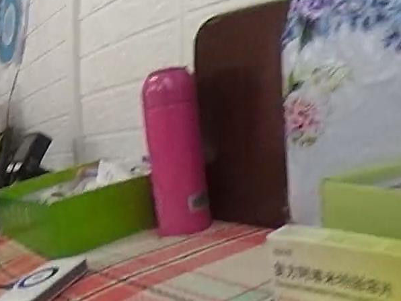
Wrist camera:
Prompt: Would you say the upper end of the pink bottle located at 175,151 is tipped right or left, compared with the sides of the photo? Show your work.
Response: Ends: upper 165,68; lower 189,234
Result: Left.

